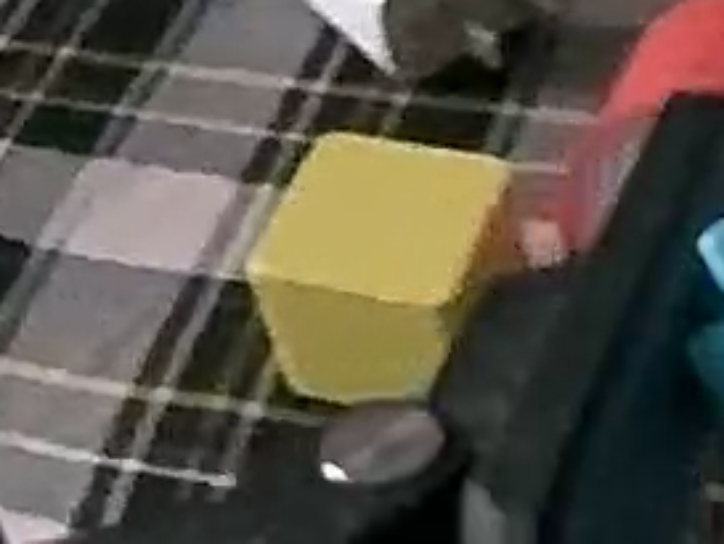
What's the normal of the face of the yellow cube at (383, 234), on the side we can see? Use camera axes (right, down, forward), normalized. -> (-0.20, -0.68, -0.70)
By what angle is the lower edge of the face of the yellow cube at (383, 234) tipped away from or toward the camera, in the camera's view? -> Toward by 45 deg.
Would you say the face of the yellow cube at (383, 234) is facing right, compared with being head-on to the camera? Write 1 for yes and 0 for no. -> 0
